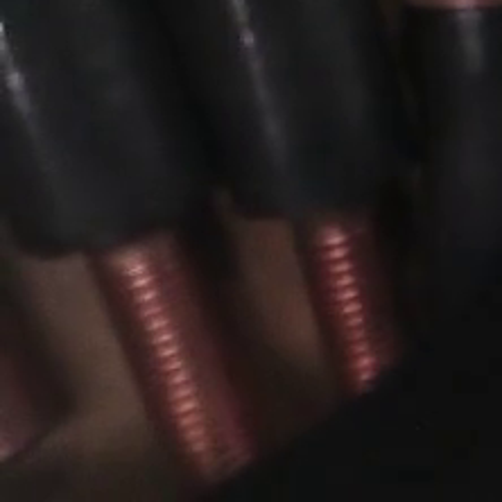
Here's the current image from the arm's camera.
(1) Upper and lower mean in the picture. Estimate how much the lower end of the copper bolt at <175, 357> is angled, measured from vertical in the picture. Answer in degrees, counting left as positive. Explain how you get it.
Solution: Ends: lower <221, 480>; upper <131, 238>
Result: -20
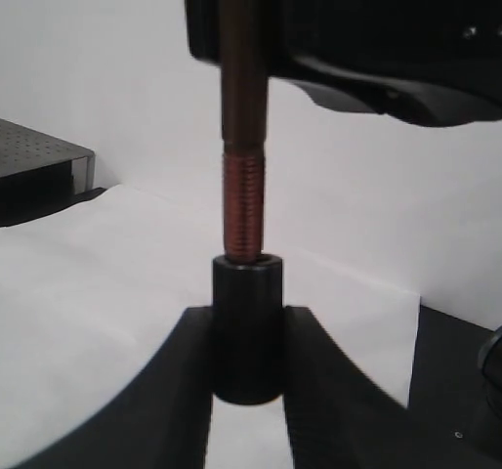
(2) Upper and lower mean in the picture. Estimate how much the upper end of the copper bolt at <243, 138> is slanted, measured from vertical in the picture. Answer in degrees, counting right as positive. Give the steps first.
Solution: Ends: upper <241, 0>; lower <246, 264>
Result: -1
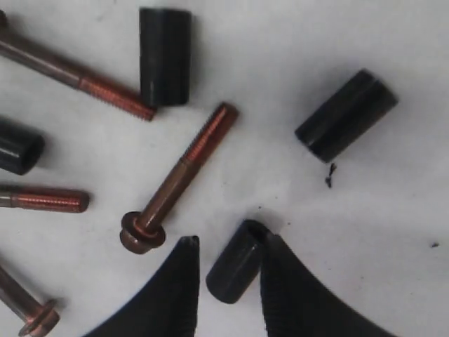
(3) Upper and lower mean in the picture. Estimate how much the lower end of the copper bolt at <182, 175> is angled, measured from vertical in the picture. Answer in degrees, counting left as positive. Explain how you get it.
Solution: Ends: lower <128, 249>; upper <232, 105>
Result: 36
